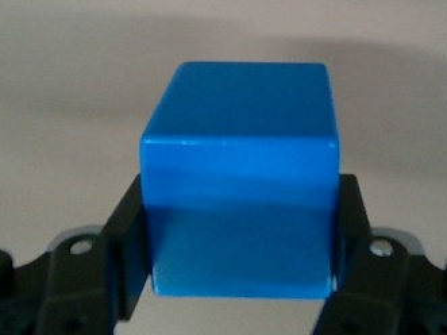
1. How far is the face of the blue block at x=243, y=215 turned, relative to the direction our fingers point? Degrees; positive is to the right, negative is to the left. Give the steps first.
Normal (right, down, forward): (-0.10, 0.49, -0.87)
Fingers: (0.10, -0.39, 0.91)
Result: -1
